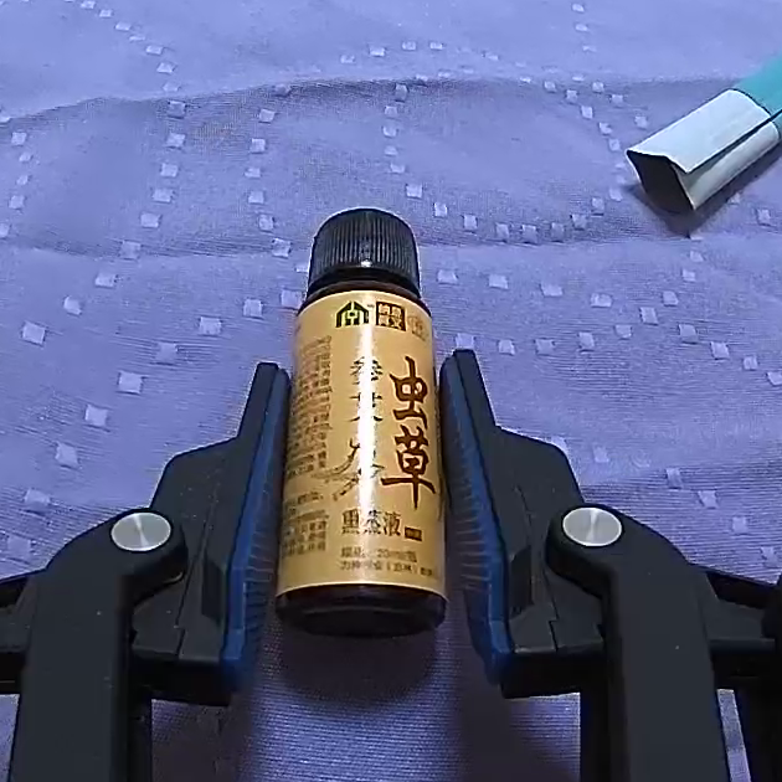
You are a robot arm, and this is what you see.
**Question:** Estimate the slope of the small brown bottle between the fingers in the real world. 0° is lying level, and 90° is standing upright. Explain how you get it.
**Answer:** Ends: upper [369, 210]; lower [358, 636]
Axis, lower to upper (right, down, forward): (0.00, -0.86, 0.51)
Up: (0.10, -0.43, -0.90)
Result: 5 deg.

